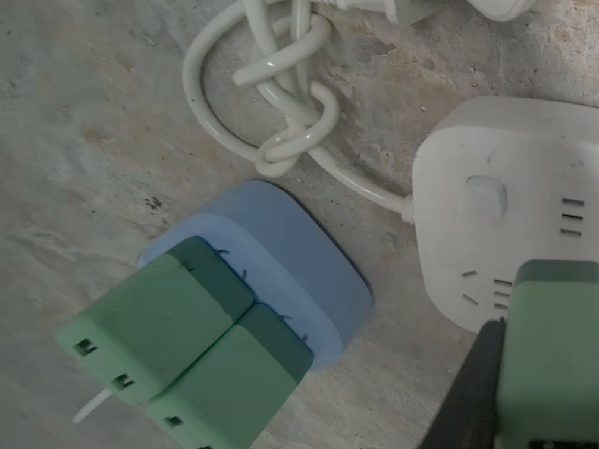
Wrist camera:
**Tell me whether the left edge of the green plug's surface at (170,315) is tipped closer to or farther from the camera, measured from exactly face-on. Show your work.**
Normal (right, down, forward): [0.48, -0.27, -0.83]
Result: closer

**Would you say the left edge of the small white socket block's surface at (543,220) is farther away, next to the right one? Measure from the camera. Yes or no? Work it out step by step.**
Normal (right, down, forward): [-0.61, 0.58, -0.55]
Result: yes

